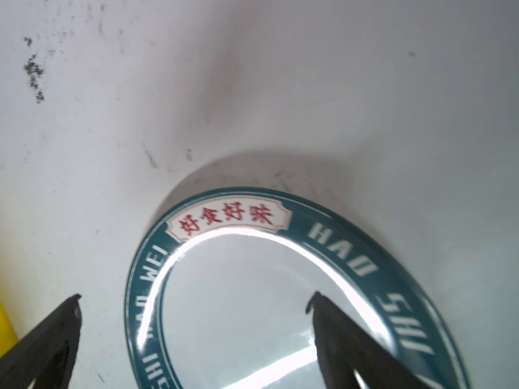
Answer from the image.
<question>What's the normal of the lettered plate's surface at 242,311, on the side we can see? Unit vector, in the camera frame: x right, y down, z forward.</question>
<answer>[-0.20, 0.13, -0.97]</answer>
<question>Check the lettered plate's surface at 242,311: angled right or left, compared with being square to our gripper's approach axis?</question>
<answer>Left.</answer>
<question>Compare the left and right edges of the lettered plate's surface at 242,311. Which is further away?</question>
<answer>The left edge.</answer>
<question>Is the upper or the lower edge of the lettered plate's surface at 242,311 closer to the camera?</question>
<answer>The upper edge.</answer>
